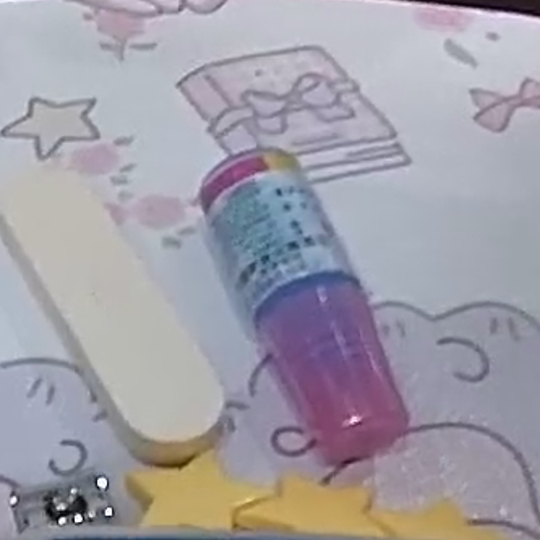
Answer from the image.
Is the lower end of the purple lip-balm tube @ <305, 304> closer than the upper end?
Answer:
yes
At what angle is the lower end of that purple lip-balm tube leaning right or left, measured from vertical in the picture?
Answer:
right by 25°
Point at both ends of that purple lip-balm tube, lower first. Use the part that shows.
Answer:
<372, 455> and <234, 156>
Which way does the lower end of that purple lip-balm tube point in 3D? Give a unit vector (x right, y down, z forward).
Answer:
(0.36, 0.83, -0.42)
